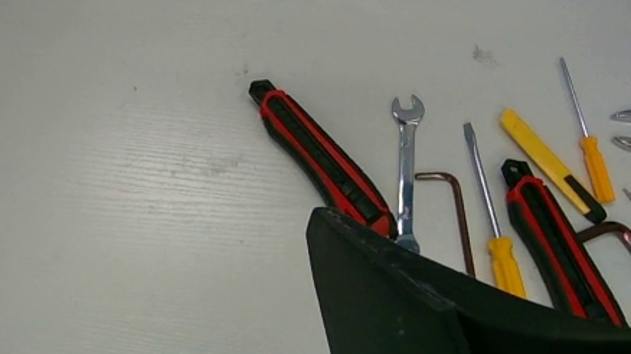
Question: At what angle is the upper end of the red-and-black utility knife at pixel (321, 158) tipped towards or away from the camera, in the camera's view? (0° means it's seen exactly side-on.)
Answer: away by 11 degrees

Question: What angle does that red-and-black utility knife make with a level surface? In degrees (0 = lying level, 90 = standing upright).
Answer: 2 degrees

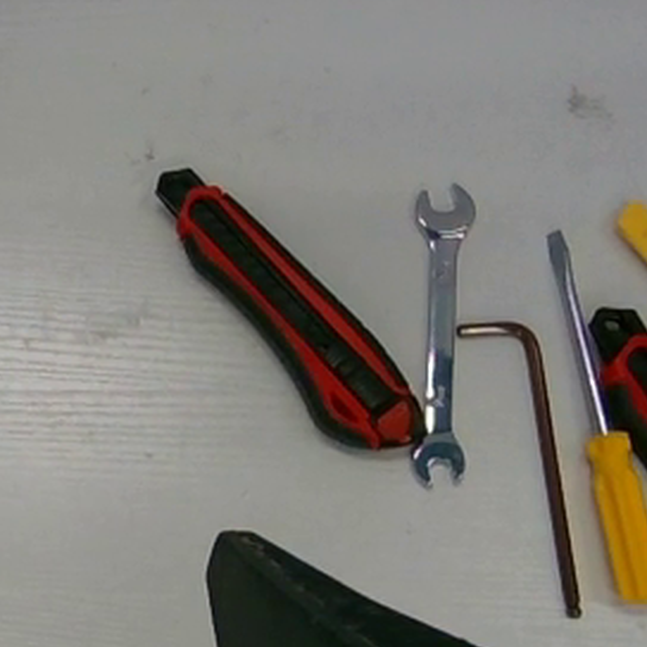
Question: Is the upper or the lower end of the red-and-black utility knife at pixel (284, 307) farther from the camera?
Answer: upper

